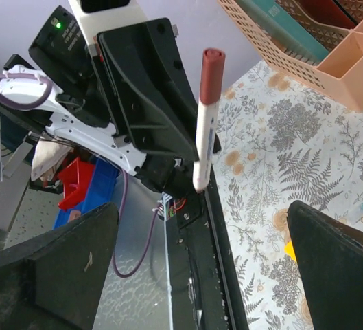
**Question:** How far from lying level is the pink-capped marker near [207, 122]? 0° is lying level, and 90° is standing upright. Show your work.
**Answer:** Ends: upper [214, 48]; lower [200, 192]
Axis, lower to upper (right, down, forward): (0.01, -0.66, -0.75)
Up: (-0.70, -0.49, -0.52)
Result: 45 degrees

